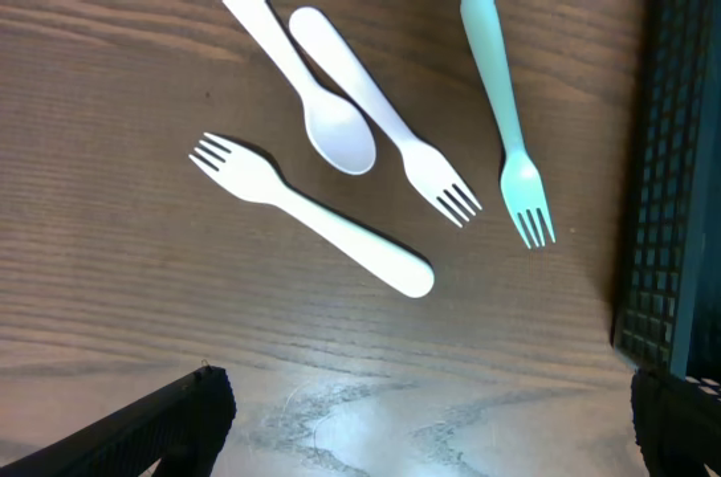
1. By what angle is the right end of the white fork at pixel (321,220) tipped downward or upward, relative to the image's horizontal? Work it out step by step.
Ends: right (431,287); left (197,145)
Result: 31 degrees down
